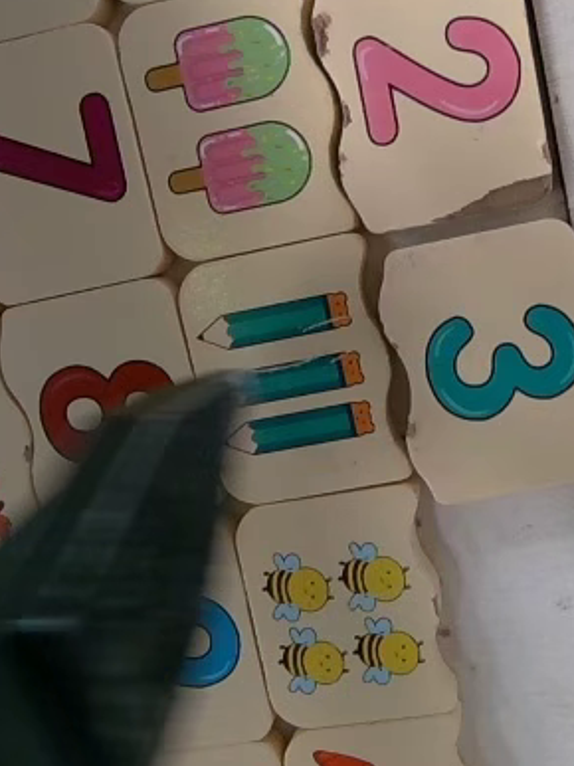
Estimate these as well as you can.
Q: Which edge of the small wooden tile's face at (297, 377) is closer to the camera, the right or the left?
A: right
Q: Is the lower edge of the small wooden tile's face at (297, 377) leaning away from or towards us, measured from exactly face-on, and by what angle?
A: away by 12°
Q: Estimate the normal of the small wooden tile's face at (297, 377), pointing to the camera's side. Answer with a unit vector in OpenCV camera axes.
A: (-0.24, 0.21, -0.95)
